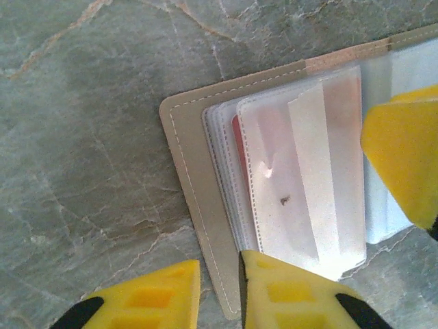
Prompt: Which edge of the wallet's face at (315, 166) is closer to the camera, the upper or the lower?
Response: Upper.

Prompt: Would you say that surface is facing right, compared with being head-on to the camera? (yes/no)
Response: Yes.

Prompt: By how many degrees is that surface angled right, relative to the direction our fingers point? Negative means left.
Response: 20

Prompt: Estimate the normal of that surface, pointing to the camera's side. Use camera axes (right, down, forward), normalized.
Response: (0.34, 0.28, -0.90)

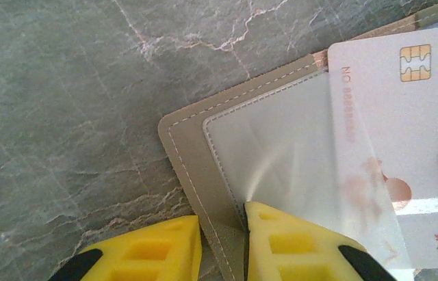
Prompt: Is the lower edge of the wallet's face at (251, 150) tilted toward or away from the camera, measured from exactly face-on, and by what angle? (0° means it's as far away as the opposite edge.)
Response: 11 degrees away.

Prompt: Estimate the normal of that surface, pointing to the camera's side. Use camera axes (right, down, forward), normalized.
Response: (0.17, 0.15, -0.97)

